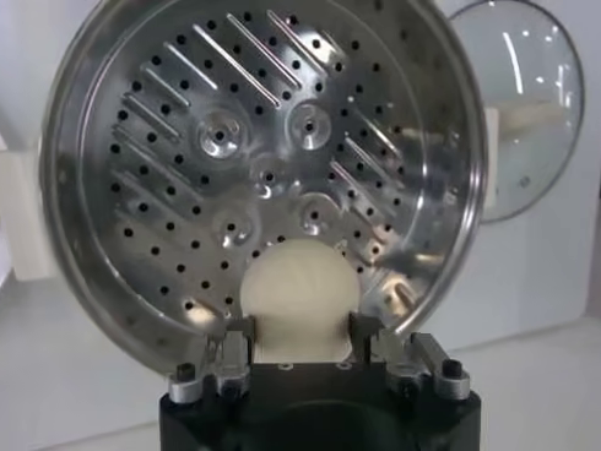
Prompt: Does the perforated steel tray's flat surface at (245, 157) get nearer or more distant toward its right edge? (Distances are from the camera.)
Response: More distant

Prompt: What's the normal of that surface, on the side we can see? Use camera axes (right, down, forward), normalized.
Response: (0.28, 0.19, -0.94)

